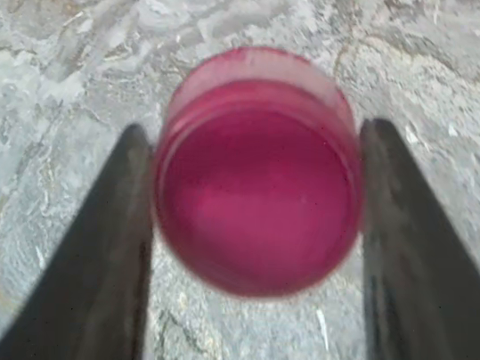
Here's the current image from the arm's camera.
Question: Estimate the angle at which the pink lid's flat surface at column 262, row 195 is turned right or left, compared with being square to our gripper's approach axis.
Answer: Left by 4 deg.

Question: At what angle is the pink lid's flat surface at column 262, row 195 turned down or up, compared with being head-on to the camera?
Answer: Down by 30 deg.

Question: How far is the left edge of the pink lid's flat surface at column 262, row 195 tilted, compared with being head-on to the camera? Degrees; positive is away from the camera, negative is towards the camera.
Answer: 4

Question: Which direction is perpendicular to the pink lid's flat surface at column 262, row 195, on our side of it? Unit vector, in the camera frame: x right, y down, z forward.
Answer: (-0.09, 0.48, -0.87)

